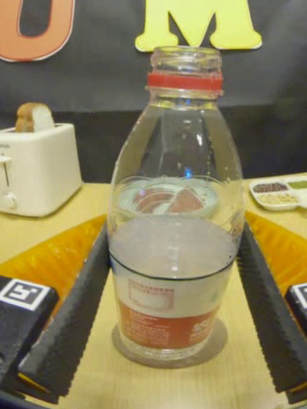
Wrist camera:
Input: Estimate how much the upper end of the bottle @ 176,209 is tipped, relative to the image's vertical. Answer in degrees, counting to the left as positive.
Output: -5
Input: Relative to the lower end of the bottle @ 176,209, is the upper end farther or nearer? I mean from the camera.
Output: nearer
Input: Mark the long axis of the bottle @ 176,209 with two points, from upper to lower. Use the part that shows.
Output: 187,46 and 162,365
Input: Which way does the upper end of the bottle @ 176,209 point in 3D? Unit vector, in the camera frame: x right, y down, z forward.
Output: (0.05, -0.96, -0.28)
